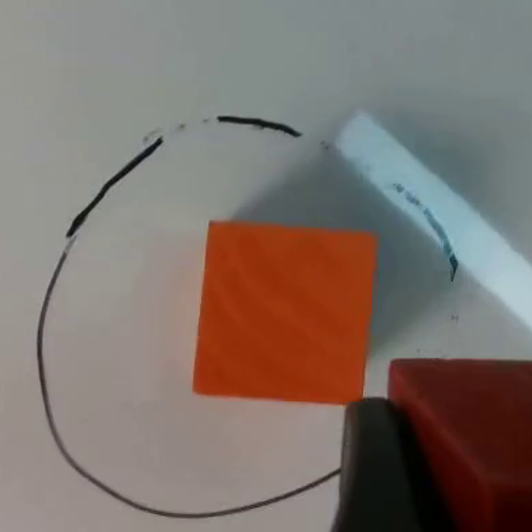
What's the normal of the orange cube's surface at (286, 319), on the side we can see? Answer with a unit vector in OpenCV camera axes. (0.04, -0.04, -1.00)
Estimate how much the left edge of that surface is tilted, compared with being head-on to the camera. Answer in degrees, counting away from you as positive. -4
